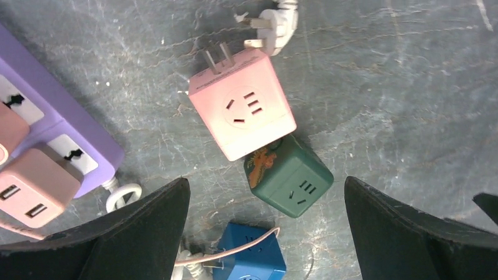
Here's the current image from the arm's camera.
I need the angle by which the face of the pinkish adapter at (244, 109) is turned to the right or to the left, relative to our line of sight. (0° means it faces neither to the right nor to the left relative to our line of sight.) To the right by 9°.
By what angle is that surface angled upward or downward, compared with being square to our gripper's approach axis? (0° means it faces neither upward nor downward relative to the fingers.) Upward by 23°.
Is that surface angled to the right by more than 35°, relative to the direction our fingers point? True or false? False.
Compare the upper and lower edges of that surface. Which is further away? The lower edge.
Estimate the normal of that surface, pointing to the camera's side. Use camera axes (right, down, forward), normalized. (0.16, 0.42, -0.89)
